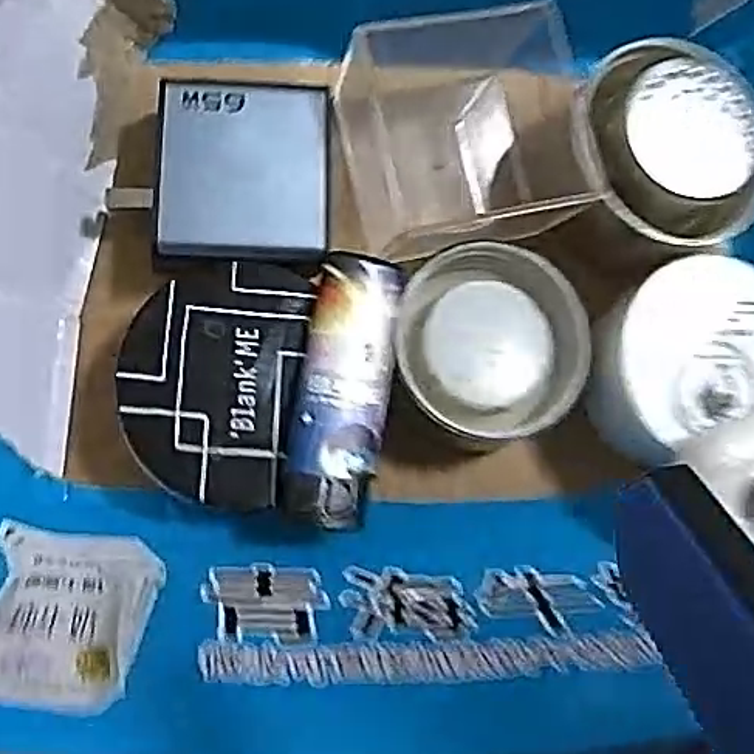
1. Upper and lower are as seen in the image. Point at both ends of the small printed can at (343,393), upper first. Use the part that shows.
(365,259) and (319,527)
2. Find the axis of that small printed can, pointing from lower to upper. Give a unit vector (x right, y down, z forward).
x=0.15, y=-0.96, z=0.25
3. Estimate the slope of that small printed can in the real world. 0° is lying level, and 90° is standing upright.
7 degrees
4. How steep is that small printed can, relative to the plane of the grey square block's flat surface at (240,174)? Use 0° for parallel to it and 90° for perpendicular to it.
7 degrees
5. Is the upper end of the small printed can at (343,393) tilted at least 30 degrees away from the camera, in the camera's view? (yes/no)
No
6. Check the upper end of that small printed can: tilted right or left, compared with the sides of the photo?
Right
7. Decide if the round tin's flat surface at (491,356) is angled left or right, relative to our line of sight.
Right
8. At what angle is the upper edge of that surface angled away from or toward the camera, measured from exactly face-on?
8 degrees away from the camera
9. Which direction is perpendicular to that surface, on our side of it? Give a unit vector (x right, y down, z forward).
x=0.20, y=-0.11, z=-0.97
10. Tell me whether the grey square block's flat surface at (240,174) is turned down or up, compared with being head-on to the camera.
Up
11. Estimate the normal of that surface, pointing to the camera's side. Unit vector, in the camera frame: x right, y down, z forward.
x=0.18, y=-0.10, z=-0.98
